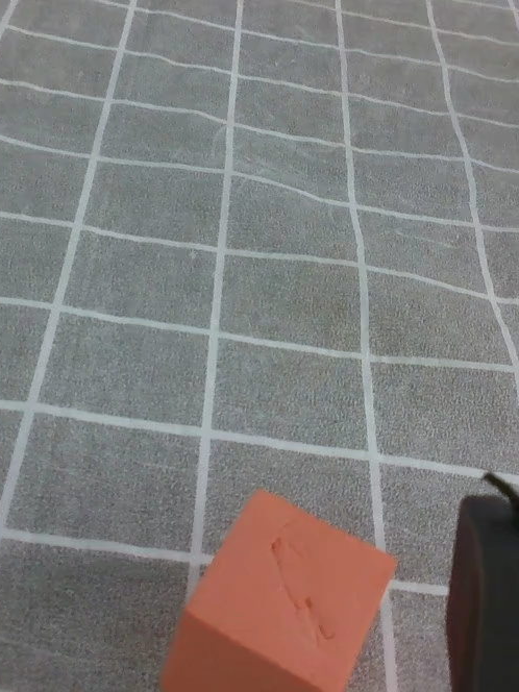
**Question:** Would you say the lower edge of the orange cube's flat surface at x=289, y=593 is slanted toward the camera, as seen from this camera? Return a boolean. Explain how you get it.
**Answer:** Normal (right, down, forward): [0.21, -0.69, -0.70]
Result: True

